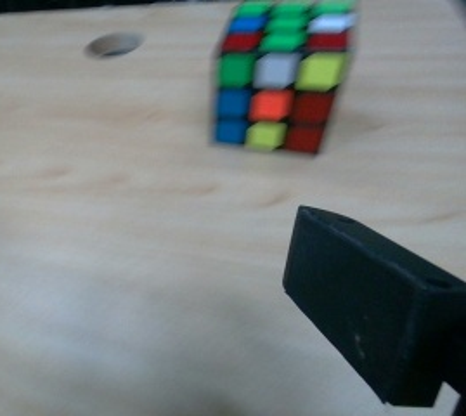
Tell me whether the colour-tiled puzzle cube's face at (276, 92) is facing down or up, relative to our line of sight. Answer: down
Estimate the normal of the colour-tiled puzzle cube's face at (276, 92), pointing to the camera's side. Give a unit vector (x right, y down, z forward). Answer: [-0.18, 0.72, -0.67]
